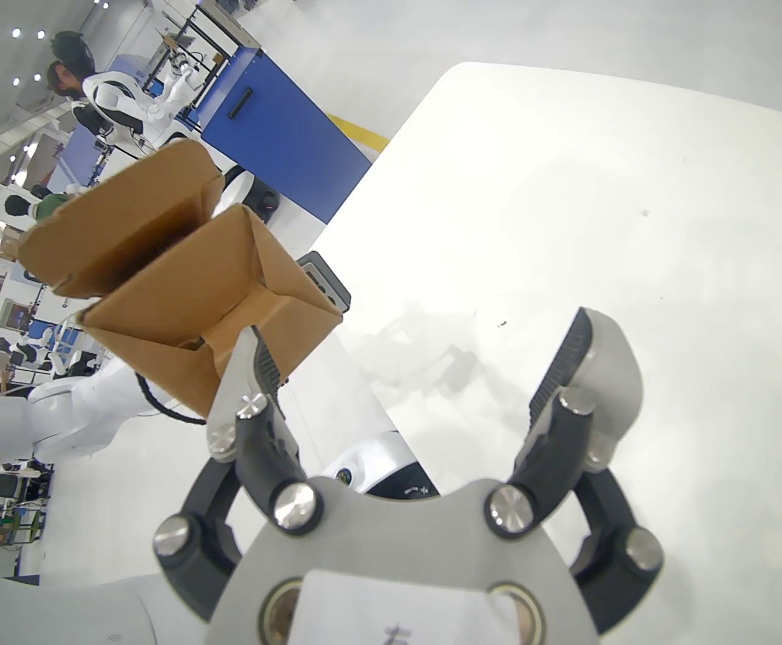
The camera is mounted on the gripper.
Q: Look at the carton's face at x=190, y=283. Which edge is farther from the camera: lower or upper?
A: The lower edge.
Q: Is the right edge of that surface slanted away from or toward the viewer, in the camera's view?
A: Away from the viewer.
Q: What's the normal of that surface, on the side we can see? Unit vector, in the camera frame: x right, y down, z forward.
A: (0.73, 0.37, -0.57)
